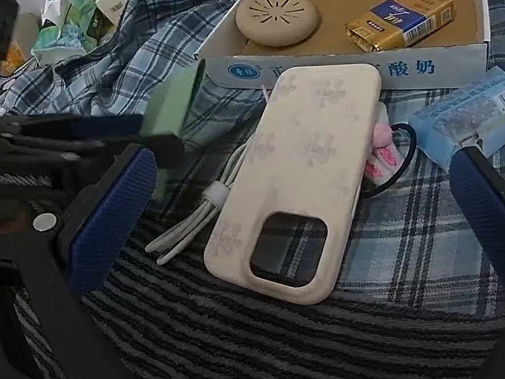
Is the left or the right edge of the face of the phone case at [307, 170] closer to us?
right
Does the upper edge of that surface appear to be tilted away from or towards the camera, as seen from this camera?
away
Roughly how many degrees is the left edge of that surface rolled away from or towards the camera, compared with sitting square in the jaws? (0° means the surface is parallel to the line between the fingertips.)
away by 20 degrees
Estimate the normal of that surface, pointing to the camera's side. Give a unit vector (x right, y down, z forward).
(-0.44, -0.42, -0.79)
